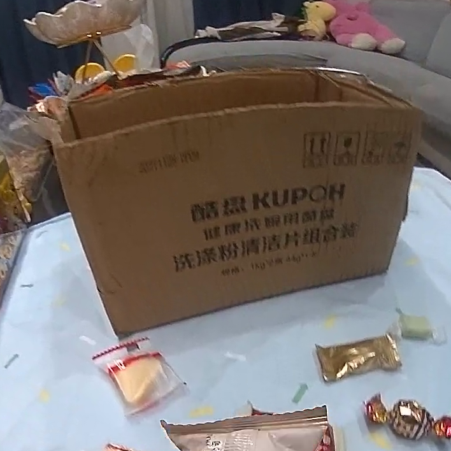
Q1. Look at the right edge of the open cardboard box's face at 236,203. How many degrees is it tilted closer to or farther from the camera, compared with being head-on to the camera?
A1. Farther by 20°

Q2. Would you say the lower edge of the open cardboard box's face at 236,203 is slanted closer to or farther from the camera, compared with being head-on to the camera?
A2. Farther

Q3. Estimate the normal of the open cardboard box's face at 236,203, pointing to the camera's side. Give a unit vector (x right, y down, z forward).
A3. x=0.29, y=0.50, z=-0.82

